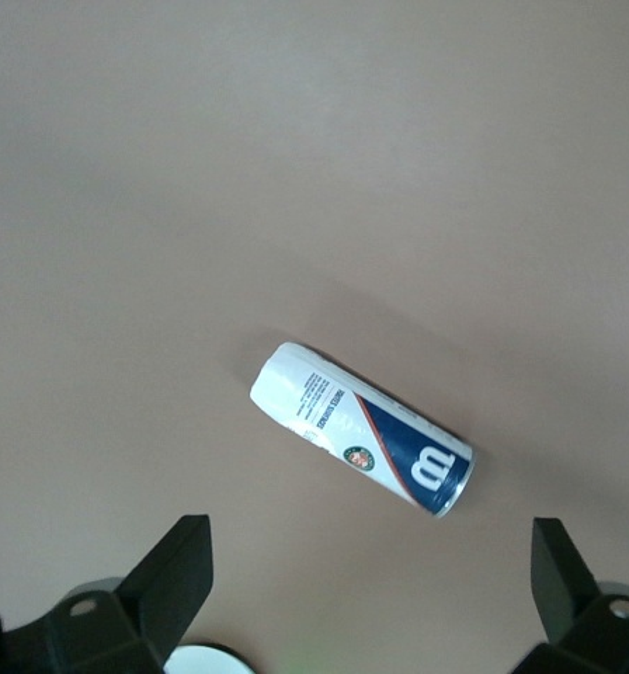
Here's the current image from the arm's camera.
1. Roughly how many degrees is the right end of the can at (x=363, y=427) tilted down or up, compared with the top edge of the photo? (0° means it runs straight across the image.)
Down by 33°.
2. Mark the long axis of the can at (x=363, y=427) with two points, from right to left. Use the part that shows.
(x=461, y=492) and (x=265, y=363)
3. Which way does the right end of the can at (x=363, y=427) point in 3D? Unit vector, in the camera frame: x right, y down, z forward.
[0.83, 0.56, -0.06]
